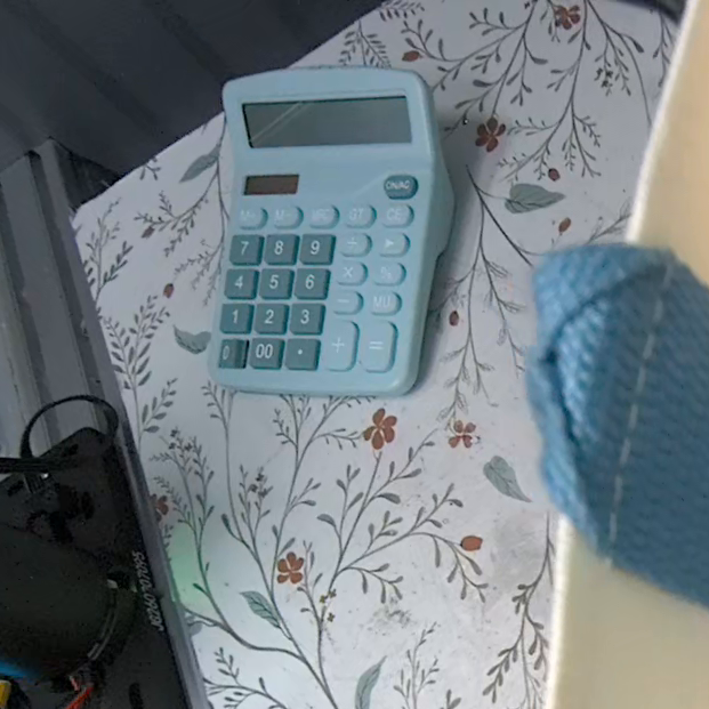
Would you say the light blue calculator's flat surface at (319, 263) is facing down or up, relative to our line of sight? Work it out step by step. Normal (right, down, forward): [-0.63, -0.36, -0.69]
Result: Up
